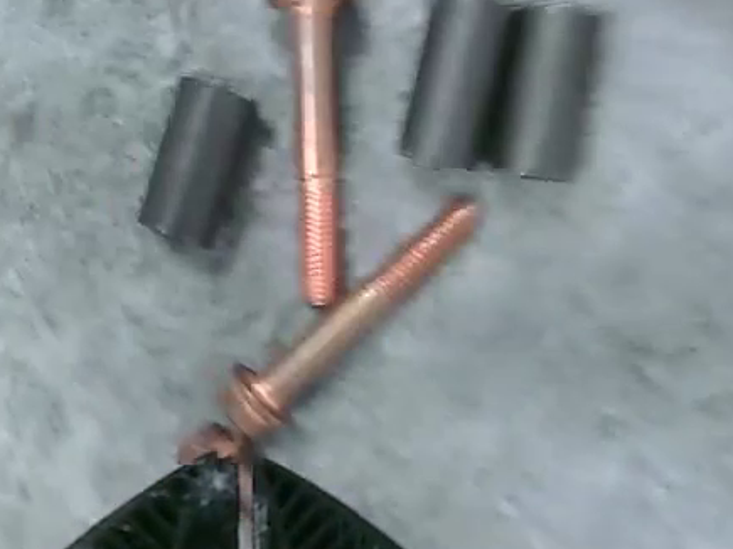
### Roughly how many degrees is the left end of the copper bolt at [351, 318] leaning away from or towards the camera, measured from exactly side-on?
3 degrees away

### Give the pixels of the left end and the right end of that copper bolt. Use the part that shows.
[234, 426] and [475, 205]

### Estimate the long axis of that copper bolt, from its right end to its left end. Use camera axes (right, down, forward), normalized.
(-0.74, 0.68, -0.01)

